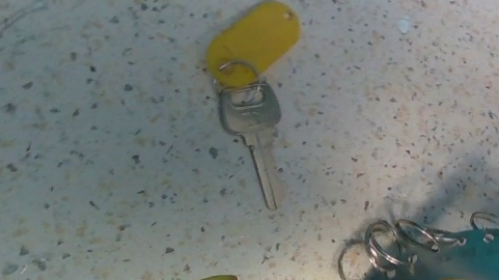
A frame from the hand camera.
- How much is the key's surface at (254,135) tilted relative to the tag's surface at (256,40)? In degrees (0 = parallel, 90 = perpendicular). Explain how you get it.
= Normal (right, down, forward): (0.28, -0.09, -0.96)
Other normal: (0.37, -0.15, -0.92)
Result: 7 deg
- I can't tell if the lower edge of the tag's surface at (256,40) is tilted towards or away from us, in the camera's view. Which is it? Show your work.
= Normal (right, down, forward): (0.37, -0.15, -0.92)
Result: towards us
